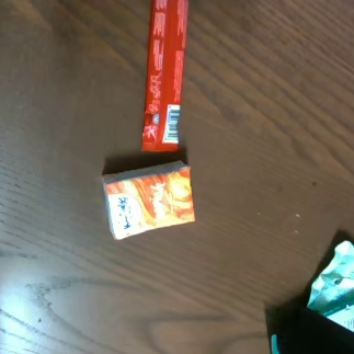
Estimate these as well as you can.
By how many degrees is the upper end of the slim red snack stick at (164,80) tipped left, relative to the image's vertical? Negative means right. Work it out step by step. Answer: Ends: upper (171,0); lower (158,151)
Result: -5
